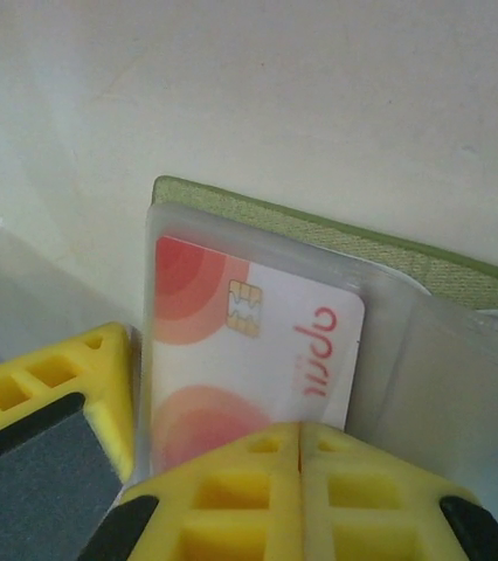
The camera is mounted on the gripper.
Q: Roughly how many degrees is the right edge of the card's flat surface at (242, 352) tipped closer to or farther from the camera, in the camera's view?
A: closer to the camera by 42°
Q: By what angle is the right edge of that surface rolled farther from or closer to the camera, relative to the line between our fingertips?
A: closer to the camera by 33°
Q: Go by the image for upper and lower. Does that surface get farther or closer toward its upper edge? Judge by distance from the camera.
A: closer
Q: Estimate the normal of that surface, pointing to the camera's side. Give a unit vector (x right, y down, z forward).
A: x=-0.62, y=0.20, z=-0.76
